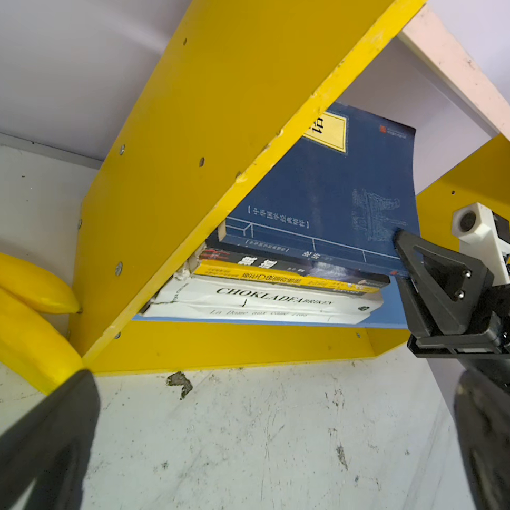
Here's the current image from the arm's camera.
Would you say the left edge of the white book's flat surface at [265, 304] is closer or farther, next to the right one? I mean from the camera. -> Closer
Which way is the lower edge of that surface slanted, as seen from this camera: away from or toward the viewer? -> Away
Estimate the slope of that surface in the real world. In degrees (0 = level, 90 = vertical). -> 90 deg
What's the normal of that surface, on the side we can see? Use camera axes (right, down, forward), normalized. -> [0.20, 0.85, -0.48]
